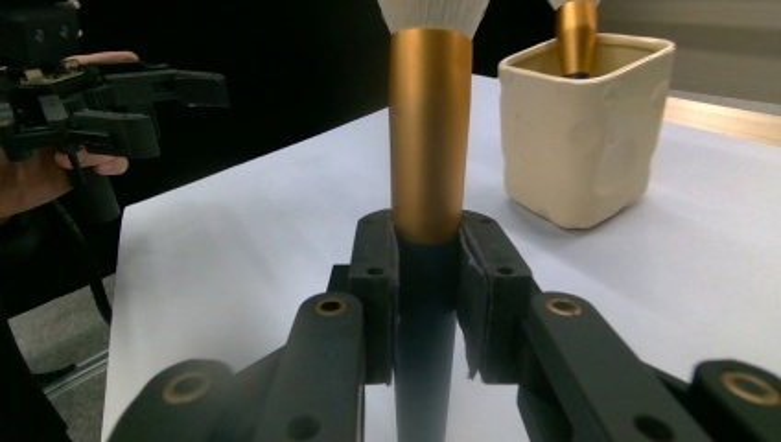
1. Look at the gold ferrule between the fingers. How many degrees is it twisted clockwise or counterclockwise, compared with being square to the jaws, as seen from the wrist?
clockwise by 1°
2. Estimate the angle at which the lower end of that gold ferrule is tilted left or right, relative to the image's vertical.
left by 3°
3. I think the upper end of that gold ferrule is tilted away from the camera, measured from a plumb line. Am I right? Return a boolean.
true
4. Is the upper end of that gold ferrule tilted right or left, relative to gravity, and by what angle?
right by 14°
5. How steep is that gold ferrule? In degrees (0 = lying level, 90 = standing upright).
64°
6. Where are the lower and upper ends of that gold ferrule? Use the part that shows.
(423,243) and (434,28)
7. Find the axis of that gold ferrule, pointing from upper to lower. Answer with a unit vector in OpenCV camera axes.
(-0.03, 0.97, 0.24)
